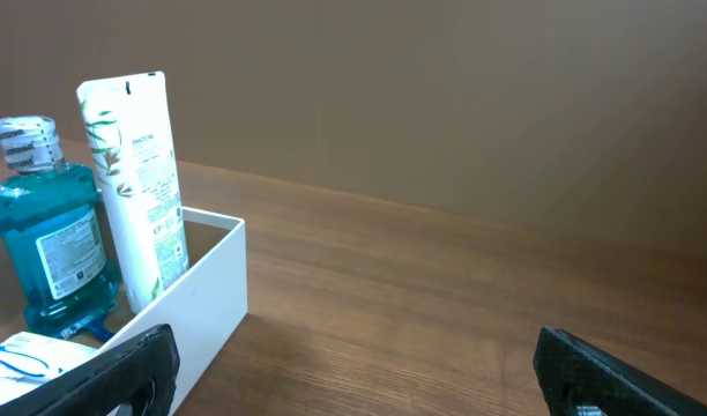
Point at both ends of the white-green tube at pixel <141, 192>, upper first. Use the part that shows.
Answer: <121, 70> and <160, 307>
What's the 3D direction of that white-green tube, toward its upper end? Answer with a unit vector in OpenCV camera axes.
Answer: (0.05, -0.93, -0.36)
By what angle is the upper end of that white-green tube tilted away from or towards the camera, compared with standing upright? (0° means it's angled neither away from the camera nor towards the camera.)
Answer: away from the camera by 6 degrees
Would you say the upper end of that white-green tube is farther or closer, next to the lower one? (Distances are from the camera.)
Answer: closer
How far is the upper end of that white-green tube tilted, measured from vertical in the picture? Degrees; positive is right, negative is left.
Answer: -9
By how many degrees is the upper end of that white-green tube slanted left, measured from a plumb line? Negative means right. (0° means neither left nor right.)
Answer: 1
